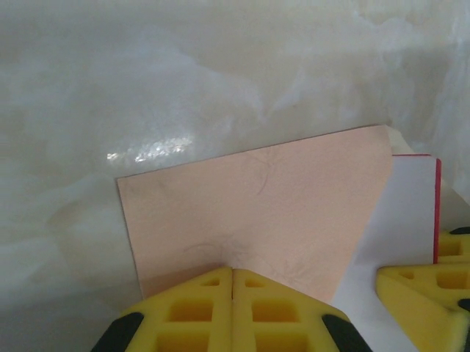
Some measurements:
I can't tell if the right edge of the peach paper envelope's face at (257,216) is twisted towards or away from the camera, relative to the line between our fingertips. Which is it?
away
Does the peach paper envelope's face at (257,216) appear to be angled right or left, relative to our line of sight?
right
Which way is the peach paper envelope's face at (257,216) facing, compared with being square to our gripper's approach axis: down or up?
up
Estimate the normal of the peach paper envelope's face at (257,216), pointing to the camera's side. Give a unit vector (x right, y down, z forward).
x=0.50, y=0.06, z=-0.86
